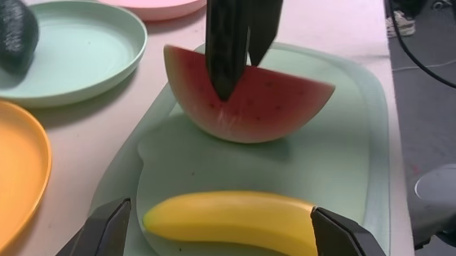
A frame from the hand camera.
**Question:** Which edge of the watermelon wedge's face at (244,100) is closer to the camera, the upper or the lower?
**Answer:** The upper edge.

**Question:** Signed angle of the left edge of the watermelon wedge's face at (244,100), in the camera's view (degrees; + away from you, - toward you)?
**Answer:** 7

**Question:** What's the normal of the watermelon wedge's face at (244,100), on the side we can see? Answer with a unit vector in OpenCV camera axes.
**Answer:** (-0.16, 0.38, -0.91)

